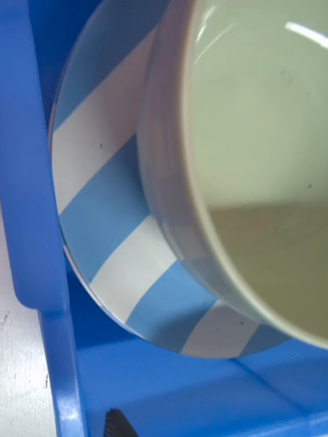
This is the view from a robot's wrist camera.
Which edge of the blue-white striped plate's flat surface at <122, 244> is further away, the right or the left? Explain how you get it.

Normal (right, down, forward): x=0.55, y=-0.03, z=-0.84
Result: Right

